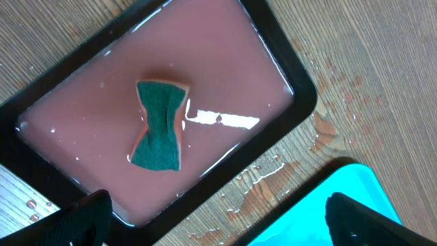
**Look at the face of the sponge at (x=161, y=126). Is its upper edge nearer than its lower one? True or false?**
true

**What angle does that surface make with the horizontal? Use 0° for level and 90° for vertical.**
3 degrees

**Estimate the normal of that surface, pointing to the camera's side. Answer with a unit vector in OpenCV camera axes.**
(0.19, 0.25, -0.95)

